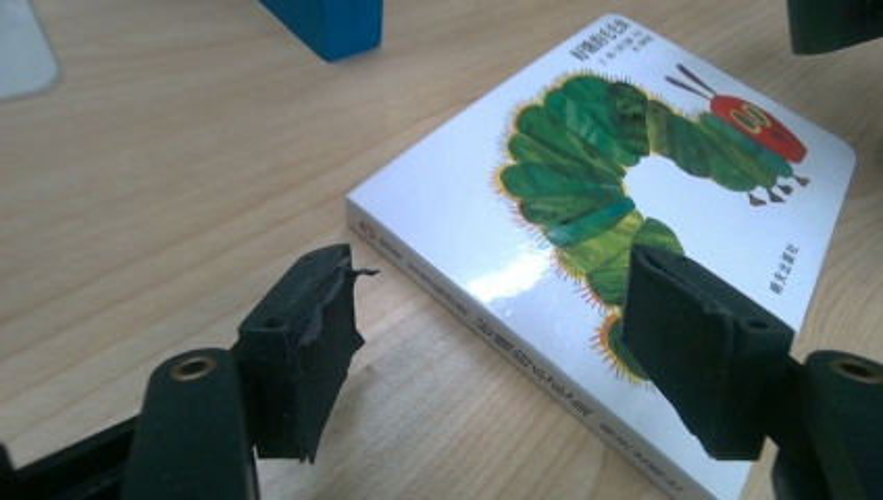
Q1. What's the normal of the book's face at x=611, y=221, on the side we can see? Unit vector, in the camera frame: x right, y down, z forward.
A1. [0.17, -0.51, -0.84]

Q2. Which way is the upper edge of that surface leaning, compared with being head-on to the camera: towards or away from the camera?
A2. away

